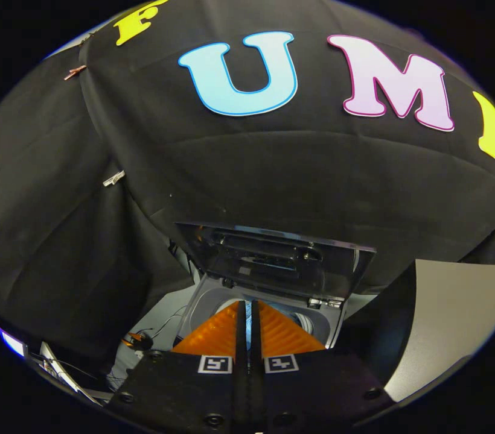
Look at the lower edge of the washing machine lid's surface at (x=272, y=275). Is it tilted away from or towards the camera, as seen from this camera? away
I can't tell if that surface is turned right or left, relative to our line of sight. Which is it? left
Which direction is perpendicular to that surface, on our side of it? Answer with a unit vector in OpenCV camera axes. (-0.37, 0.66, -0.65)
